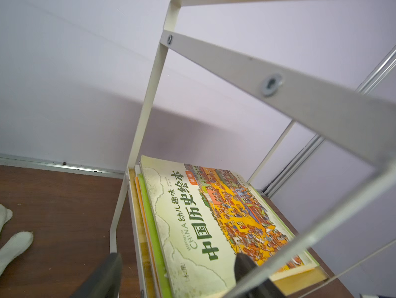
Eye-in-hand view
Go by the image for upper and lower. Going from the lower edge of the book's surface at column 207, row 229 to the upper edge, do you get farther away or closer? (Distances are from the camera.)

farther away

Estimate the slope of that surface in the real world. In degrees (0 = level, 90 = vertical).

2 deg

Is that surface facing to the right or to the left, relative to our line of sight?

to the right

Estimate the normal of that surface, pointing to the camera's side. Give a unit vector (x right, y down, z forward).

(0.42, -0.80, -0.43)

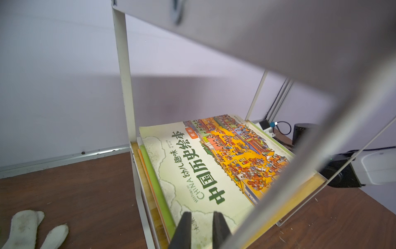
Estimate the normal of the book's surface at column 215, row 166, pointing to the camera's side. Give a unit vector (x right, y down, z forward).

(0.17, -0.81, -0.56)

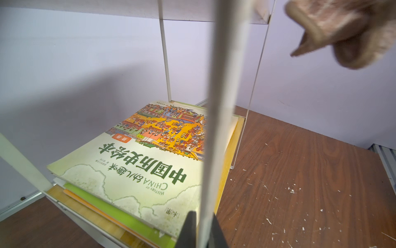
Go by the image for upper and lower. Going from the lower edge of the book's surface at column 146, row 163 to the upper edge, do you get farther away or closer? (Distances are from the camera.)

farther away

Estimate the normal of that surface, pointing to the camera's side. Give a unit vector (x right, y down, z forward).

(0.02, -0.81, -0.59)

